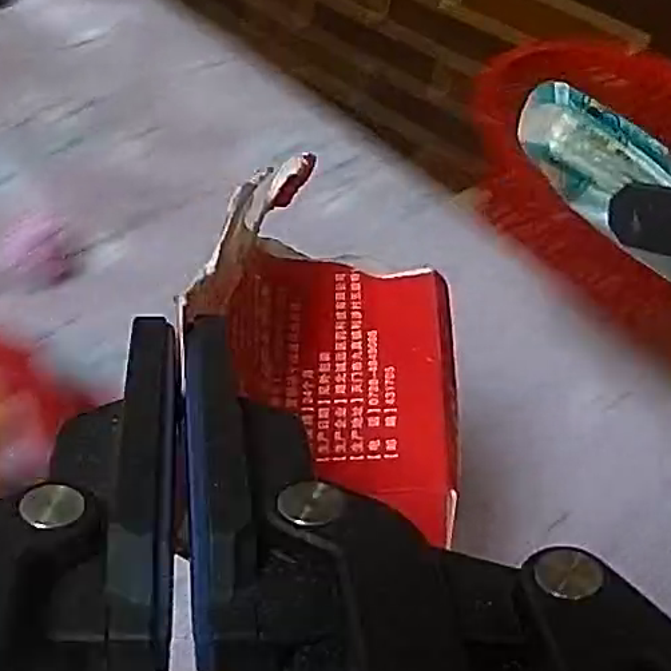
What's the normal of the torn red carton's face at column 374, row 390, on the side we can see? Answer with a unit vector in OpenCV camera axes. (-0.02, -0.49, -0.87)
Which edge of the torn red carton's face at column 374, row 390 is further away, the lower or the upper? the upper edge
